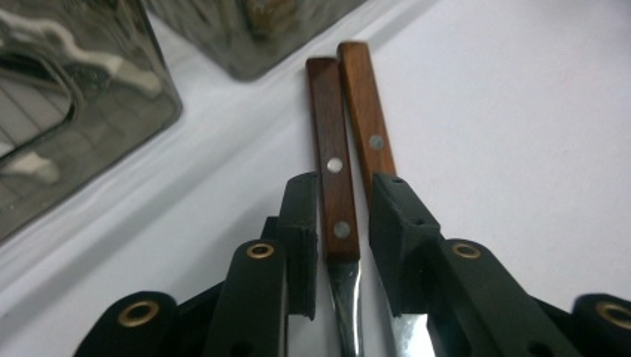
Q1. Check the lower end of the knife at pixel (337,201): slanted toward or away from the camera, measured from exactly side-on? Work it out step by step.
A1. Ends: lower (353,356); upper (321,57)
Axis, upper to lower (right, down, forward): x=0.08, y=0.93, z=-0.37
Result: toward

